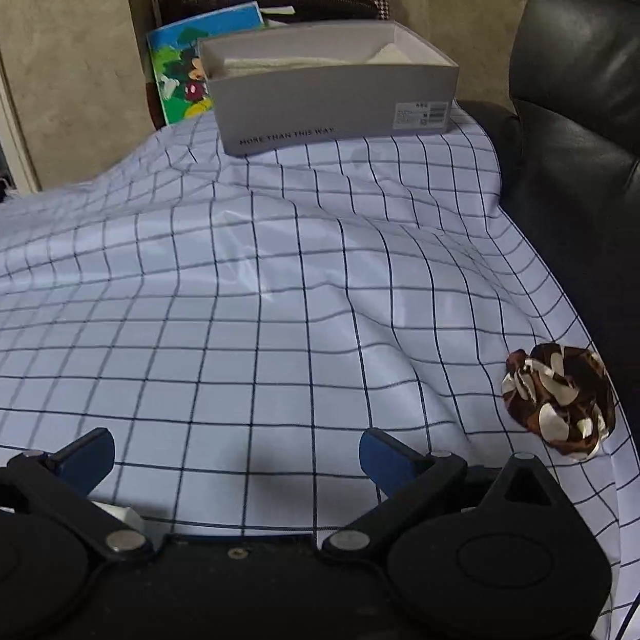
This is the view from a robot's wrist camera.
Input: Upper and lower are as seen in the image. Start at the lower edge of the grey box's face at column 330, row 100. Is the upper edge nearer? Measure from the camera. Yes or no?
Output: Yes
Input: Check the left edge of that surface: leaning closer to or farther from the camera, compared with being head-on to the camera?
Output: Closer
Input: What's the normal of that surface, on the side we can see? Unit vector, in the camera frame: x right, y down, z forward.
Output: (0.22, 0.82, -0.52)
